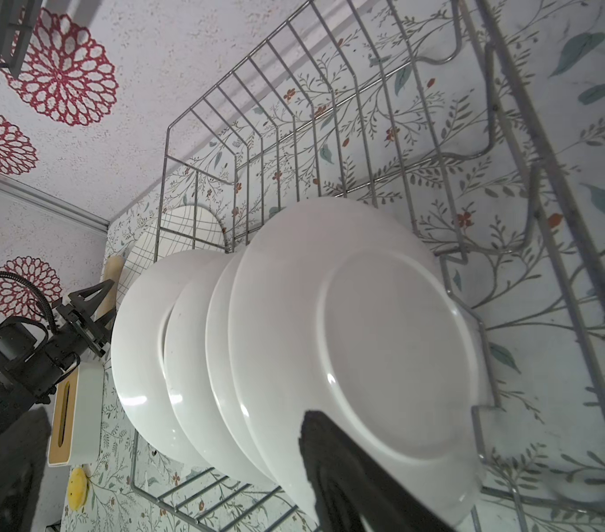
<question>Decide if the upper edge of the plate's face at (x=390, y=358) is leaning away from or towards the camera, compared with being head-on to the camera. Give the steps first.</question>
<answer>Normal (right, down, forward): x=0.61, y=-0.30, z=-0.73
Result: Away</answer>
